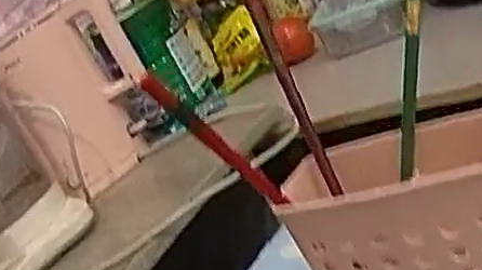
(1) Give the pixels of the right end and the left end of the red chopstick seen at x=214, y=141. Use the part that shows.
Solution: x=288, y=206 and x=140, y=76
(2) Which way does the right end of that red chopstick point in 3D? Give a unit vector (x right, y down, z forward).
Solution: x=0.69, y=0.62, z=0.37
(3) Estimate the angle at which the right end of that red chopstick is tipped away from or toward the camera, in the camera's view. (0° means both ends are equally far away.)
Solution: Away from the camera by 21°
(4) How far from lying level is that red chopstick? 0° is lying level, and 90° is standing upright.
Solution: 71°
